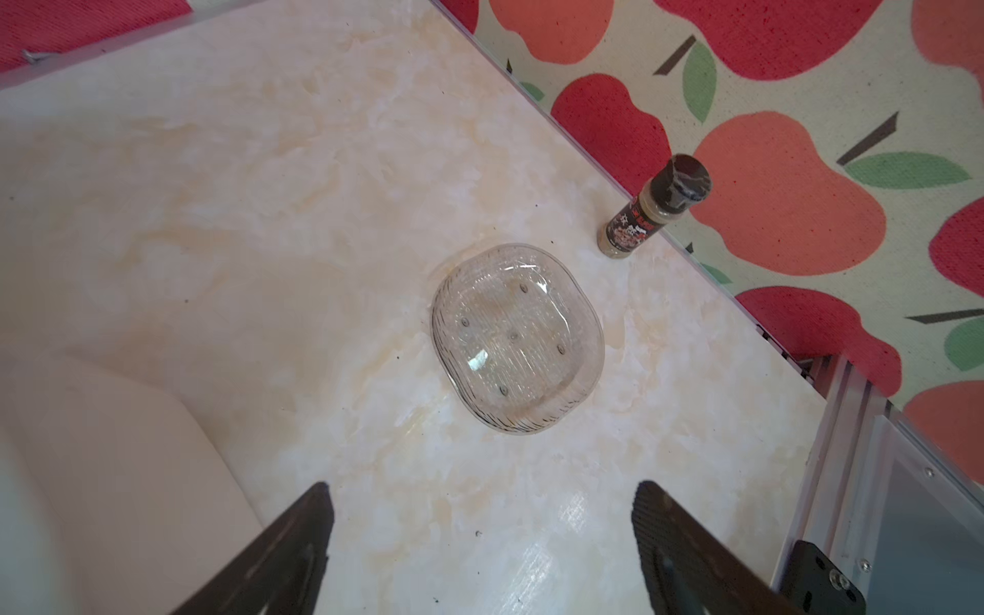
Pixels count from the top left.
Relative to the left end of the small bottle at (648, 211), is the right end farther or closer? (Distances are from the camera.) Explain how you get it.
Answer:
Ends: right (703, 165); left (601, 251)
Axis, left to right (right, down, forward): x=0.30, y=-0.33, z=-0.89
Result: Closer.
